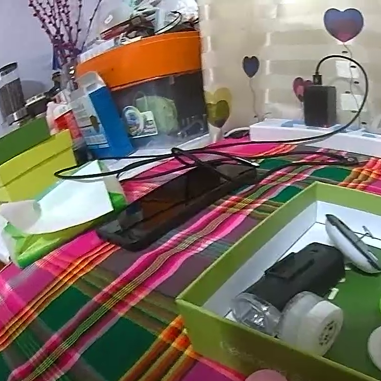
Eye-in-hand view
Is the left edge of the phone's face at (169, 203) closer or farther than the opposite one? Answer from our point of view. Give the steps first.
Normal (right, down, forward): x=-0.21, y=-0.90, z=-0.37
Result: Farther
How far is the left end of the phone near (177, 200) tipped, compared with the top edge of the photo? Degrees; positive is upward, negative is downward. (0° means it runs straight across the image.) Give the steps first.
Ends: left (105, 247); right (254, 161)
Result: -30
